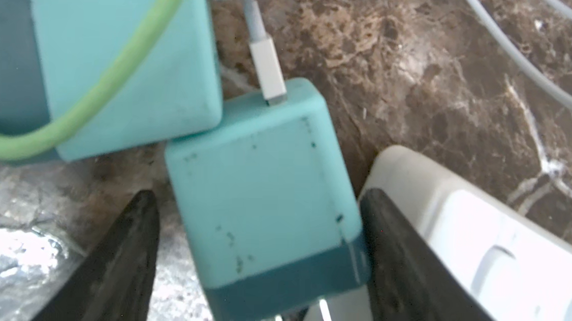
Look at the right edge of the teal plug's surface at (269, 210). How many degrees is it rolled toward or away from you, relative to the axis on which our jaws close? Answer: Away from me by 4 degrees.
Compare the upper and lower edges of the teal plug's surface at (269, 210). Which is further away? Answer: The lower edge.
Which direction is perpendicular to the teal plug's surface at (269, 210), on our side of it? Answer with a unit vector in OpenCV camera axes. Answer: x=0.15, y=0.35, z=-0.93
